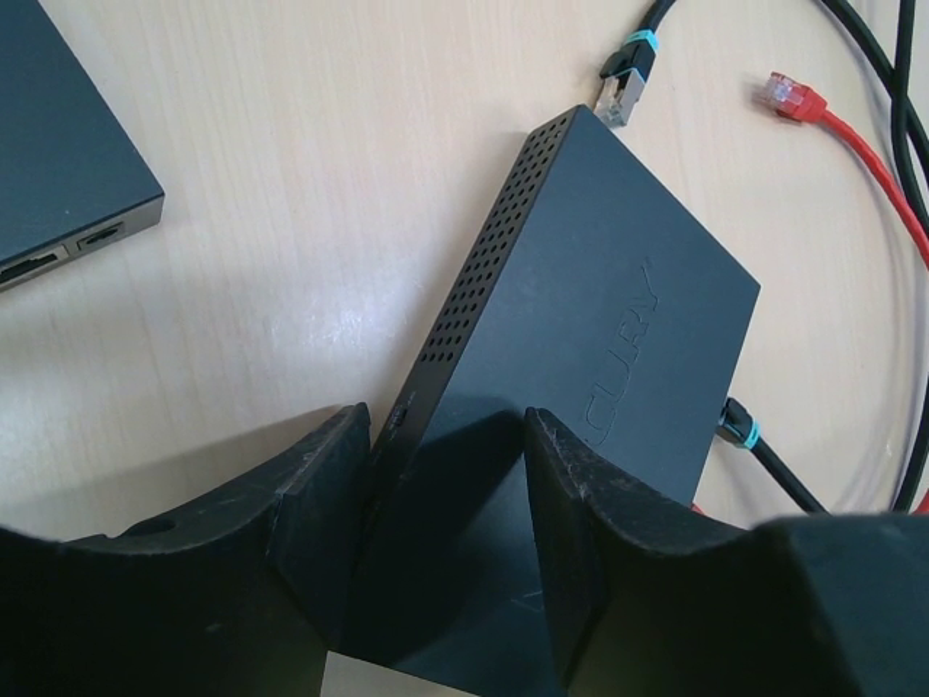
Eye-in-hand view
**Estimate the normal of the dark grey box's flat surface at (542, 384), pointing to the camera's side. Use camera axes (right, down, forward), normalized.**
(0.49, -0.07, -0.87)

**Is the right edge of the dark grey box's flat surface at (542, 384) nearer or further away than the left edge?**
further away

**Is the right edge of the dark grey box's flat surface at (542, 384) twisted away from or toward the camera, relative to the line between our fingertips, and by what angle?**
away from the camera by 30°

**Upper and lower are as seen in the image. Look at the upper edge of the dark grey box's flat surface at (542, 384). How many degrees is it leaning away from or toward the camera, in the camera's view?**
away from the camera by 1°

